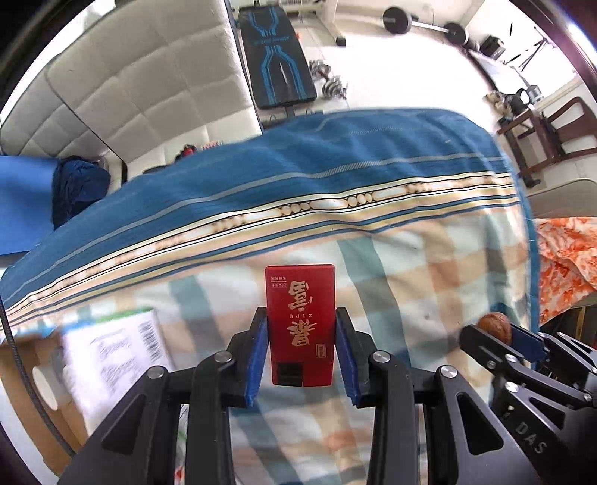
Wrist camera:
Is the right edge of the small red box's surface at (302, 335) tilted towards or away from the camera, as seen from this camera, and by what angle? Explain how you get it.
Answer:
Normal (right, down, forward): x=0.01, y=0.05, z=-1.00
Result: 2 degrees away
